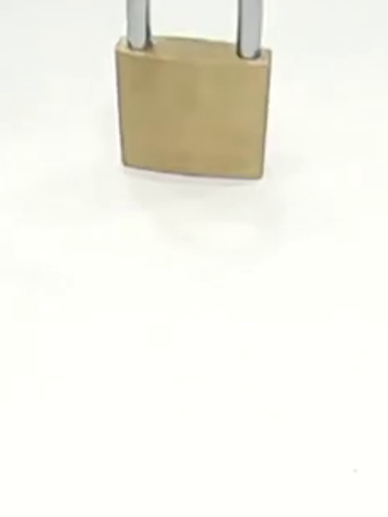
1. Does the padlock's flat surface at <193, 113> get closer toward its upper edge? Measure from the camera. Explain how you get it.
Normal (right, down, forward): [-0.18, 0.42, -0.89]
Result: Yes
